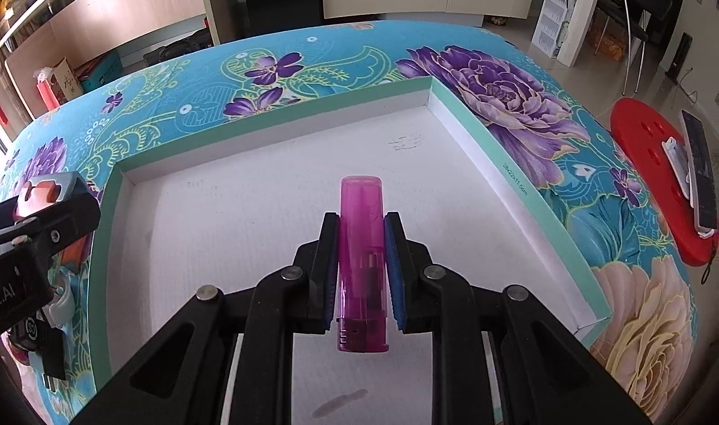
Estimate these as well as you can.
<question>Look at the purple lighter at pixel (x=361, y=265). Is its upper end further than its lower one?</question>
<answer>Yes</answer>
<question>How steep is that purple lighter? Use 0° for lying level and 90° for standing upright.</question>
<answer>8 degrees</answer>
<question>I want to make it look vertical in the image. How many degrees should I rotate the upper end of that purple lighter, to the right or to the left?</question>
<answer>Turn it 1 degree to the right</answer>
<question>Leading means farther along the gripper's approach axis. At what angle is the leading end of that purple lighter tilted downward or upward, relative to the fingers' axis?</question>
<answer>42 degrees upward</answer>
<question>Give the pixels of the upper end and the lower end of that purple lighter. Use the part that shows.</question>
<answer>(x=360, y=176) and (x=362, y=352)</answer>
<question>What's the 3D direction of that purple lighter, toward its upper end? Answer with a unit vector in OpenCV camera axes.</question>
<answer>x=-0.01, y=-0.94, z=0.35</answer>
